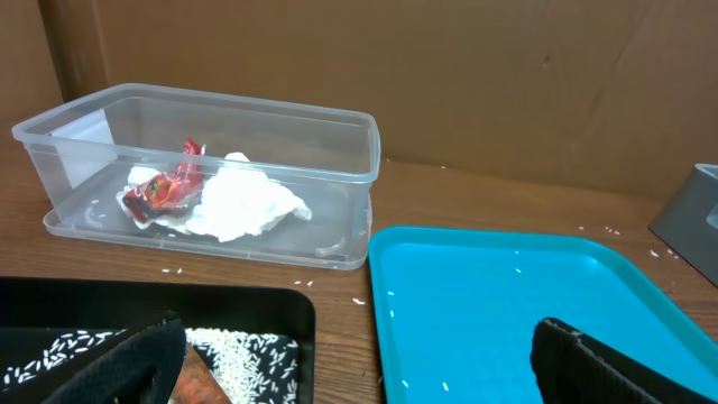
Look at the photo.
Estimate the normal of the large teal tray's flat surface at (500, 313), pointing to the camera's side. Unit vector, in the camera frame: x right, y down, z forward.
[0.13, -0.85, -0.51]
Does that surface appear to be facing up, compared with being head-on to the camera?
Yes
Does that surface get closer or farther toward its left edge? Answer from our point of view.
Closer
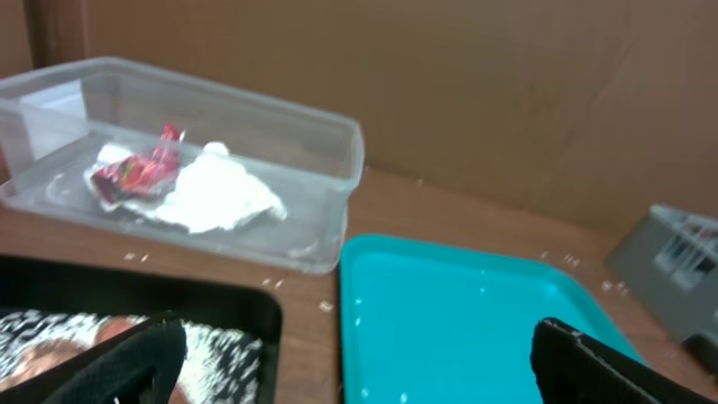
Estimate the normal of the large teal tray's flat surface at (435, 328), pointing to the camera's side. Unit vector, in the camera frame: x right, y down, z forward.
[0.27, -0.83, -0.49]
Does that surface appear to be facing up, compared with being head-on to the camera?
Yes
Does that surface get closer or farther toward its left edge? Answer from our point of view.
Closer
